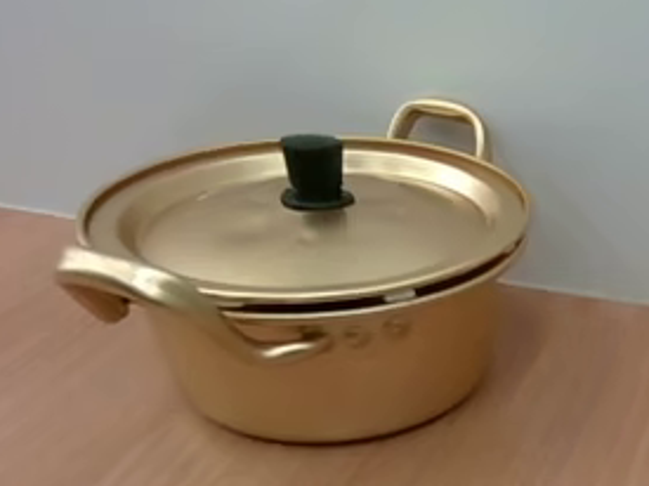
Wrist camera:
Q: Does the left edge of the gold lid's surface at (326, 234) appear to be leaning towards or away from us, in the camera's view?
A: away
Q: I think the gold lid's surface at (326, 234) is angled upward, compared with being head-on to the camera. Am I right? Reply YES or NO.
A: YES
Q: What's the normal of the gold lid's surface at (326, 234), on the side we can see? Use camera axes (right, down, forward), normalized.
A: (-0.10, -0.92, -0.38)
